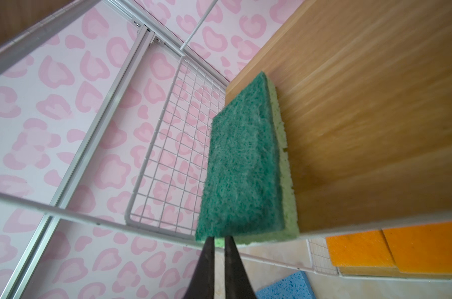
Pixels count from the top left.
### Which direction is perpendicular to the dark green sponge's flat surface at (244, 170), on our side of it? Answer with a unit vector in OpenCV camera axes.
(-0.74, -0.40, -0.53)

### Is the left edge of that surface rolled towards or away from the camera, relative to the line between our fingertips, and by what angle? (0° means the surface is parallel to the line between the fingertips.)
50 degrees away from the camera

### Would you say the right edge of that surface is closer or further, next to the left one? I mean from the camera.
closer

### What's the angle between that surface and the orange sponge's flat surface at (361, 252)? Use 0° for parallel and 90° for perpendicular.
4 degrees

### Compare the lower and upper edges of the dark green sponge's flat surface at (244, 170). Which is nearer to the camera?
the lower edge

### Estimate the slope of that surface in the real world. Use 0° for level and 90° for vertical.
4 degrees

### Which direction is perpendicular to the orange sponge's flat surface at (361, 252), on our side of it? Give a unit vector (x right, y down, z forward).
(-0.75, -0.34, -0.57)

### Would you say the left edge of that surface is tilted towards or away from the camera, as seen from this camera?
away from the camera

